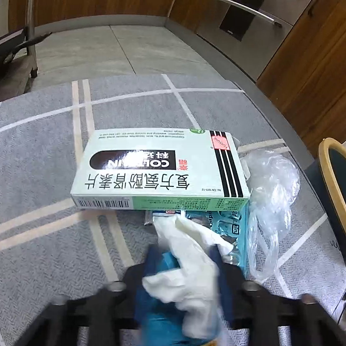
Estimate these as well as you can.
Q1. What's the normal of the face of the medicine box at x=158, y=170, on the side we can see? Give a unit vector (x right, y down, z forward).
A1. x=0.10, y=-0.61, z=-0.79

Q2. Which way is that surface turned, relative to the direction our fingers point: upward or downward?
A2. upward

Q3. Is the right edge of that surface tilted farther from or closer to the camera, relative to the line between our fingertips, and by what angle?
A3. farther from the camera by 8°

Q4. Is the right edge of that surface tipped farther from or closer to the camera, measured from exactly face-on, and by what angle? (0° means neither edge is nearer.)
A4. farther from the camera by 3°

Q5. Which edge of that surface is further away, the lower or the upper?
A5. the upper edge

